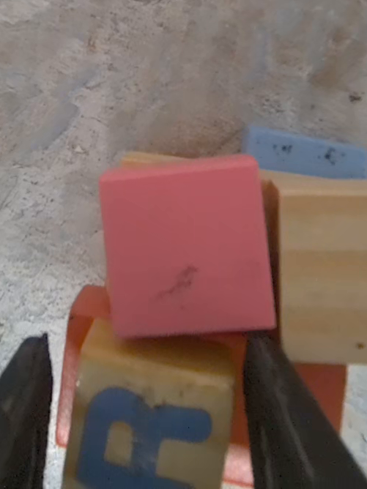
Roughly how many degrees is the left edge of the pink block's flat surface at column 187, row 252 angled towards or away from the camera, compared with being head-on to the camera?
2° away from the camera
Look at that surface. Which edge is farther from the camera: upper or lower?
the lower edge
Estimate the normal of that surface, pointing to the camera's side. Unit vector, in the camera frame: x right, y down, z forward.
x=-0.04, y=0.24, z=-0.97
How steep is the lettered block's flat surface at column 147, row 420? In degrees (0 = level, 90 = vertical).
8°
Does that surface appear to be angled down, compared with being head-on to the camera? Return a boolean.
true
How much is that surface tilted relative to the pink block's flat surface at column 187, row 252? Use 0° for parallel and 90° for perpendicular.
6°
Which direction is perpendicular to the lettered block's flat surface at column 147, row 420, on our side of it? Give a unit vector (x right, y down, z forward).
x=-0.04, y=0.14, z=-0.99
